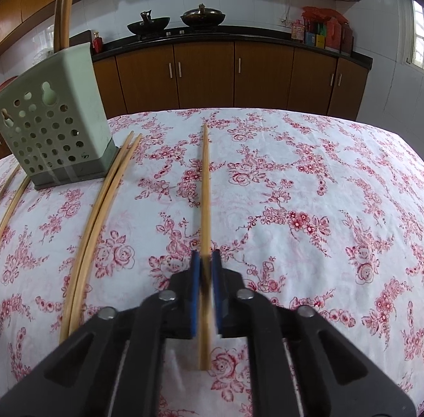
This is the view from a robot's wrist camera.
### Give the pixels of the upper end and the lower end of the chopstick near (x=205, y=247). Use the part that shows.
(x=205, y=123) and (x=205, y=370)

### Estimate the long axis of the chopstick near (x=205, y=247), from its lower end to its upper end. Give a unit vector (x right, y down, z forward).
(-0.02, -0.77, 0.64)

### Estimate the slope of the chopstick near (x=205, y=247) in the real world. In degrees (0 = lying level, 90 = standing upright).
0°.

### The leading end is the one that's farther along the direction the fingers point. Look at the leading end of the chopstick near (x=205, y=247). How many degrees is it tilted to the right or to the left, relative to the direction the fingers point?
0°.

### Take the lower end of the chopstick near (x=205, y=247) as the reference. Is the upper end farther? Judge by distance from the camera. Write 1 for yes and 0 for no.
1

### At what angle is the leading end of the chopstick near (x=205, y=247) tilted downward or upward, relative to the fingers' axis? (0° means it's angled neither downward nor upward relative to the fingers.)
Up by 36°.

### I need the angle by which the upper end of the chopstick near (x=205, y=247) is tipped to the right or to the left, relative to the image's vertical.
0°.

